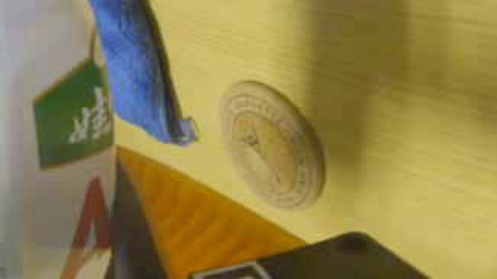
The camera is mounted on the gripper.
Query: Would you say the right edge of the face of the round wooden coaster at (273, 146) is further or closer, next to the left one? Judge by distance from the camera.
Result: Closer
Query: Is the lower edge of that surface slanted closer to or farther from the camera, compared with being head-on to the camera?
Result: Farther
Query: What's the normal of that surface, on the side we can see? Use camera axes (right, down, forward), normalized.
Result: x=-0.76, y=0.45, z=-0.48
